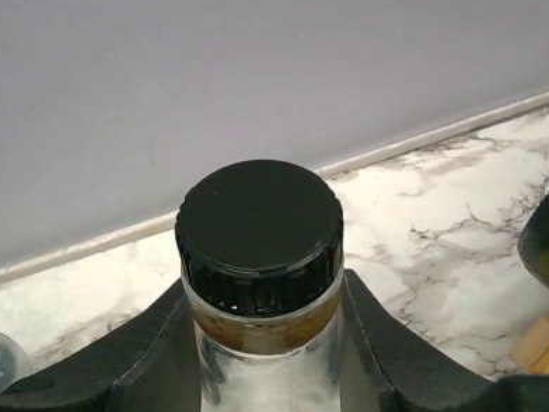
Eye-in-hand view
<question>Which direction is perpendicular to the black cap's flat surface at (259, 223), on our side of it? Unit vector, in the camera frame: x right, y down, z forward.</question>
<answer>(0.02, -0.77, -0.64)</answer>
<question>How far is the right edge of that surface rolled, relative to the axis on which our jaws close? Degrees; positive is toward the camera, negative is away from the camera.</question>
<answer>-2</answer>
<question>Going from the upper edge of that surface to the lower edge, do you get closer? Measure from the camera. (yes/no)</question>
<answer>Yes.</answer>
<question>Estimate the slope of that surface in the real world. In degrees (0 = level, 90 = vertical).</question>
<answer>10°.</answer>
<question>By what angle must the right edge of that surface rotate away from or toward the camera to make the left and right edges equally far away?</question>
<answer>0°.</answer>
